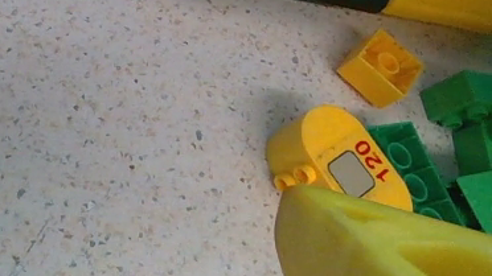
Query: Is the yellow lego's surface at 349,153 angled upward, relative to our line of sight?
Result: yes
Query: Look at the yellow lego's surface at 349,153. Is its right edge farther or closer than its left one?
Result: farther
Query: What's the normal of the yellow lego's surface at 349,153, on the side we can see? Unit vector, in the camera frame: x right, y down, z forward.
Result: (0.49, -0.32, -0.81)
